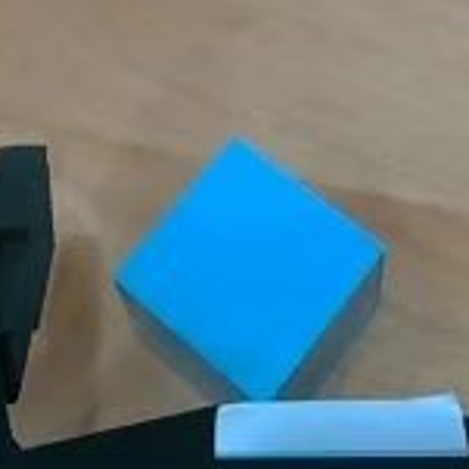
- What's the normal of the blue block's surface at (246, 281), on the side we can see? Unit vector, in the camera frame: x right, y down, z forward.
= (-0.06, -0.35, -0.93)
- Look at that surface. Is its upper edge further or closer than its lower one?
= further
